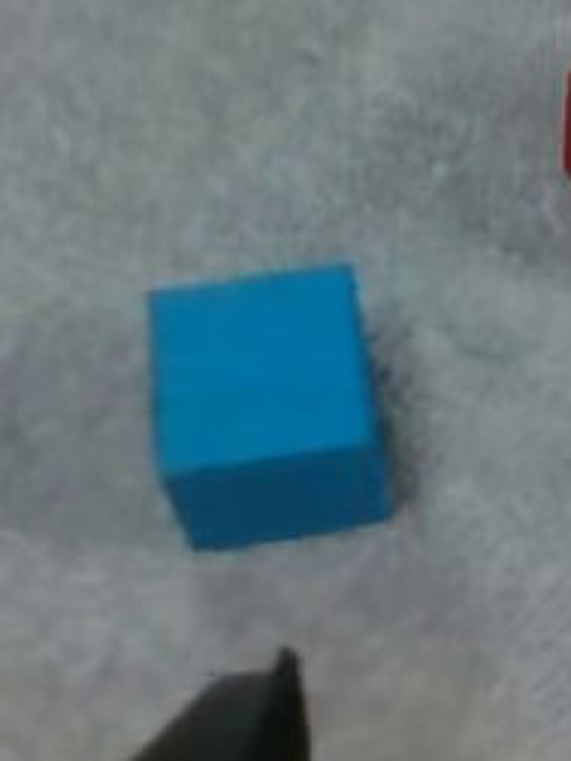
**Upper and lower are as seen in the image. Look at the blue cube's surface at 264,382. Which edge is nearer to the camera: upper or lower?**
The lower edge

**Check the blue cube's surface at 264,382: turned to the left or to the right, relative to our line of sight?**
To the left

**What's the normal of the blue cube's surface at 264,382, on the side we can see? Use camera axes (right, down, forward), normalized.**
(-0.12, -0.41, -0.90)

